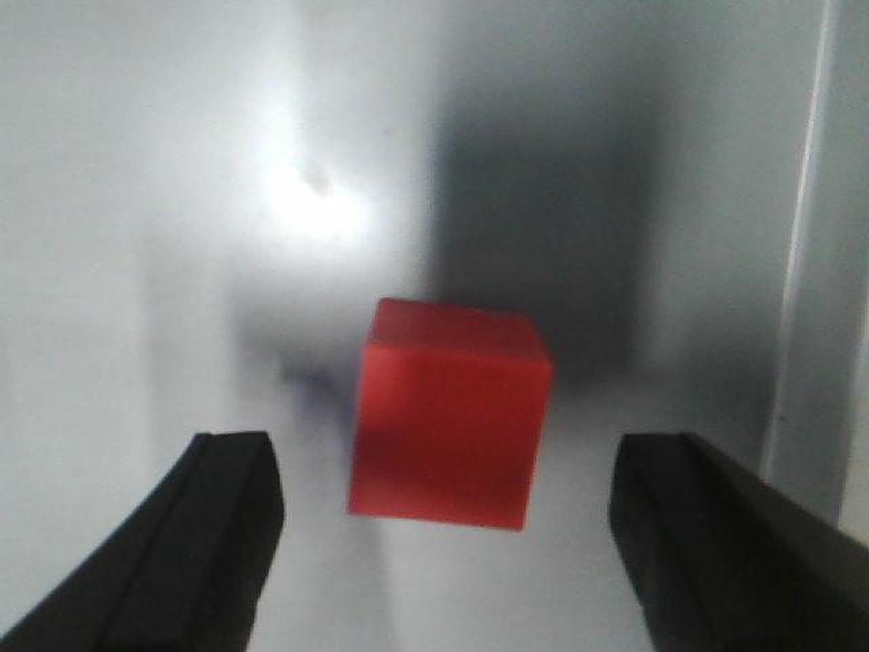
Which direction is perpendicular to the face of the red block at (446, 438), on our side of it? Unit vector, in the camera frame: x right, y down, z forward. [-0.05, 0.25, -0.97]
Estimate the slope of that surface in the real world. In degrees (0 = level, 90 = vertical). 2 degrees.
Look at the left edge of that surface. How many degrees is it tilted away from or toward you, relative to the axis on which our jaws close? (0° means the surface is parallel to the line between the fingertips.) Away by 4 degrees.
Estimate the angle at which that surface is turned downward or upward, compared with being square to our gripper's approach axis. Up by 8 degrees.
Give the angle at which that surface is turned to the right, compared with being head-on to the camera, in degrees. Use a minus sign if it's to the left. -2
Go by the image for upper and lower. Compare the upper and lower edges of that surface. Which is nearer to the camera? Upper.
